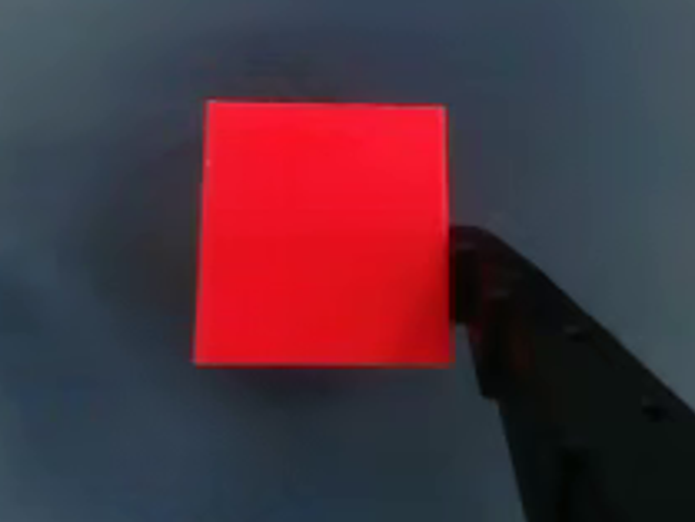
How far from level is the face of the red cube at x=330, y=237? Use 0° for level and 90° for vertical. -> 3°
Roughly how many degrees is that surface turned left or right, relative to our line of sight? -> 5° right
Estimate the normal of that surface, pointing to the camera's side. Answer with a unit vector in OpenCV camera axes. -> [0.11, 0.02, -0.99]
